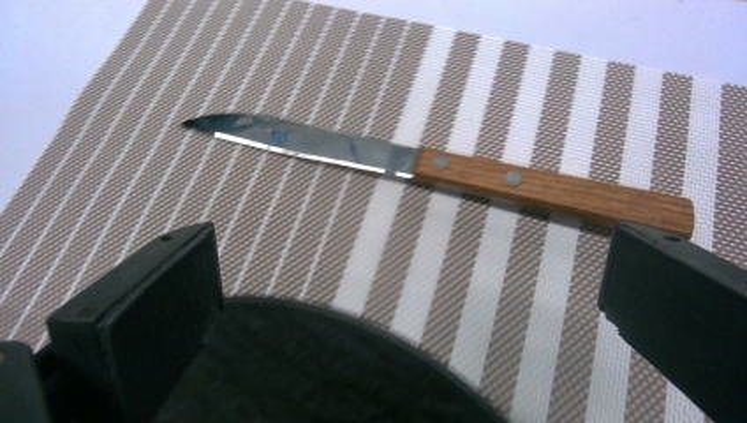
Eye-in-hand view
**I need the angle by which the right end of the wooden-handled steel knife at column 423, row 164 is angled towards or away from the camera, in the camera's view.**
Towards by 13°

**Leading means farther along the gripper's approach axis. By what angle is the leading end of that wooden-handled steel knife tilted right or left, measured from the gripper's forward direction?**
Left by 71°

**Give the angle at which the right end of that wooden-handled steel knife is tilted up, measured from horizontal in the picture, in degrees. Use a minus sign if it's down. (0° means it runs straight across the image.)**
-12

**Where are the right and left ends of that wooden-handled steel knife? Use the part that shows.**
column 695, row 221 and column 185, row 115

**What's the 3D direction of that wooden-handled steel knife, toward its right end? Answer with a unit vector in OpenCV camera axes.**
[0.94, 0.23, -0.26]

